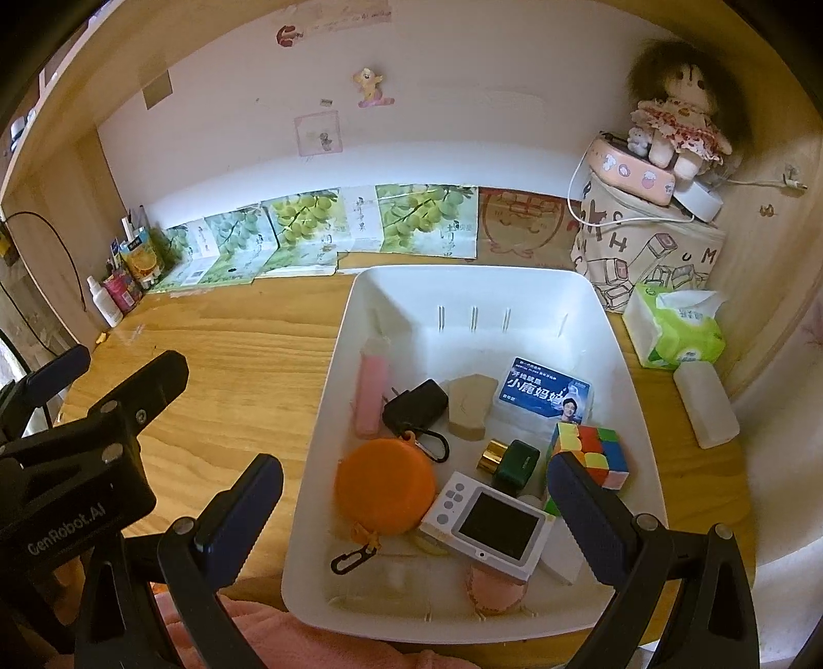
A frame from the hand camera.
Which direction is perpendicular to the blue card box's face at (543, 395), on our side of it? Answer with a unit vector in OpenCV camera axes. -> x=-0.09, y=-0.68, z=-0.73
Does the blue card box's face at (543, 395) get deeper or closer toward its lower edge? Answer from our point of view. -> closer
